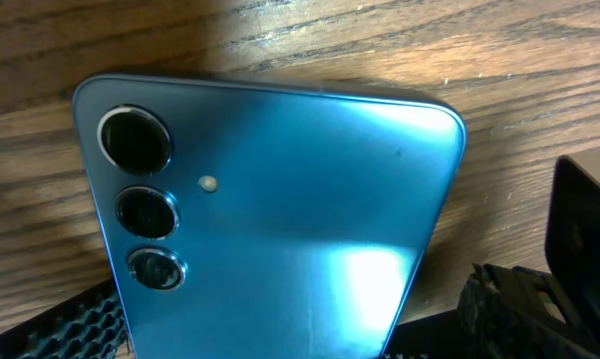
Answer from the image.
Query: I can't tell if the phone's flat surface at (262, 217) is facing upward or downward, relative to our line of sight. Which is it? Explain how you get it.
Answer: Normal (right, down, forward): x=0.11, y=0.45, z=-0.88
Result: Down.
